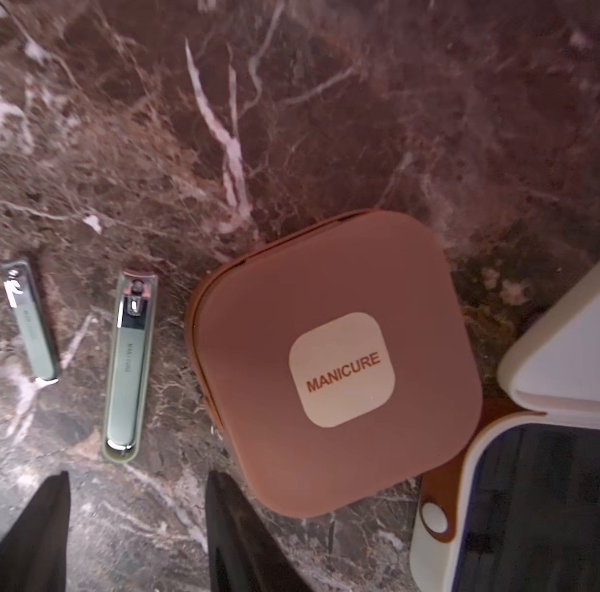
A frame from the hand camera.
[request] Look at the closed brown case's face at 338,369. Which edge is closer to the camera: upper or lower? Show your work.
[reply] Normal (right, down, forward): [0.46, 0.07, -0.88]
Result: upper
